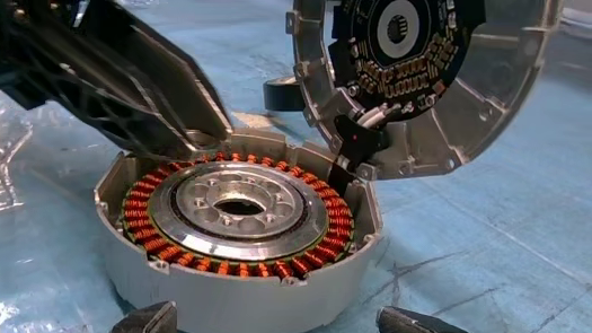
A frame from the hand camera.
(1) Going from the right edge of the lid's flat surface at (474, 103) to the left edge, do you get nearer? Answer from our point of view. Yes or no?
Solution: no
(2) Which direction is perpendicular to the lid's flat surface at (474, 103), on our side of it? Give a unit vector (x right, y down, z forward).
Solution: x=-0.85, y=0.10, z=-0.52
